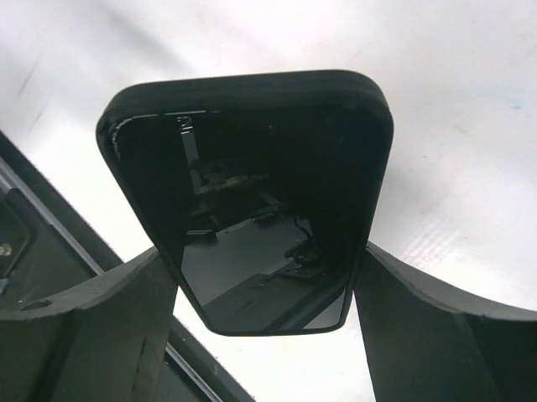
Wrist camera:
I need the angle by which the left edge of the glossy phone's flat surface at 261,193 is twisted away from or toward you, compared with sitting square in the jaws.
toward by 2 deg

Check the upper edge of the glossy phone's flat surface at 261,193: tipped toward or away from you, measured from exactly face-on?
toward

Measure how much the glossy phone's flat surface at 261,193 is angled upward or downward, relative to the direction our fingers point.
up by 6 deg

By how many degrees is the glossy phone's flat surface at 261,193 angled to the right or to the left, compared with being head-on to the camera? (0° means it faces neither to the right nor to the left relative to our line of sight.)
right by 1 deg

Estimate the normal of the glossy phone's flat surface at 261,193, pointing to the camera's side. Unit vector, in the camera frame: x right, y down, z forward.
(0.02, 0.69, -0.72)

